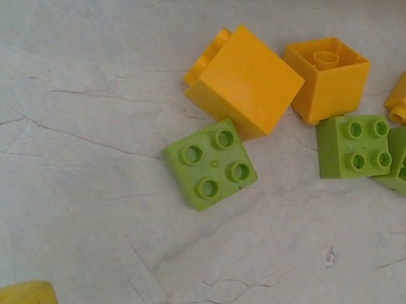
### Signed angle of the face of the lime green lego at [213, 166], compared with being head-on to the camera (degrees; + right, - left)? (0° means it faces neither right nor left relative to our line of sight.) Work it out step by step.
Normal (right, down, forward): [0.23, -0.04, -0.97]
Result: 15

